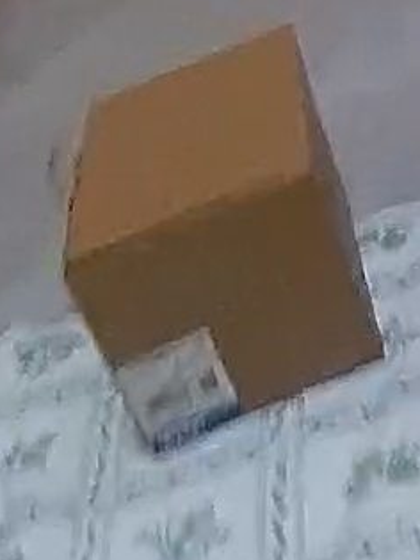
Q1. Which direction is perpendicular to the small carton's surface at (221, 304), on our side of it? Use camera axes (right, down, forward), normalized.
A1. [0.02, 0.46, -0.89]

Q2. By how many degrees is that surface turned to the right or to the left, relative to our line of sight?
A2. 2° to the right.

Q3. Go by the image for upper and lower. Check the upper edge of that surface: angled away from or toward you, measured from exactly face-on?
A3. Toward me.

